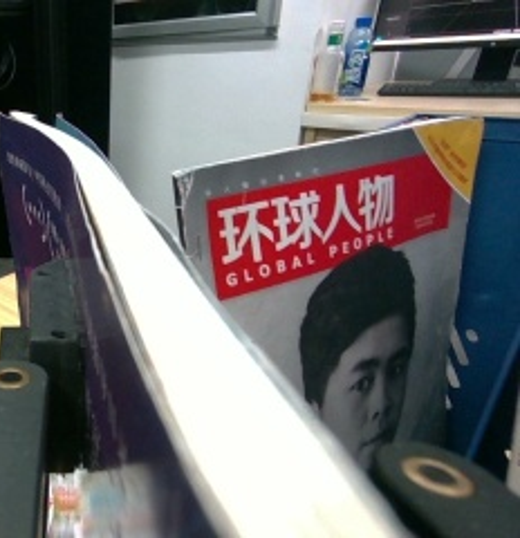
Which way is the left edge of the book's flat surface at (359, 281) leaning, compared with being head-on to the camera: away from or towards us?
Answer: towards
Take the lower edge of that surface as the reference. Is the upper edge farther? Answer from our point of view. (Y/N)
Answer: N
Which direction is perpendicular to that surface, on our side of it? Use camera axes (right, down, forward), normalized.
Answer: (0.74, 0.12, -0.66)
